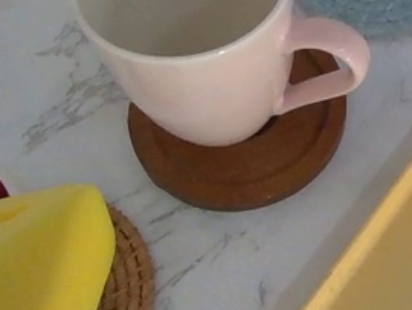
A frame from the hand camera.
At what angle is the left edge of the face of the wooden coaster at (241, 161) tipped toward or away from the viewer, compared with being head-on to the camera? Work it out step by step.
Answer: Normal (right, down, forward): x=-0.16, y=-0.38, z=-0.91
Result: 7° away
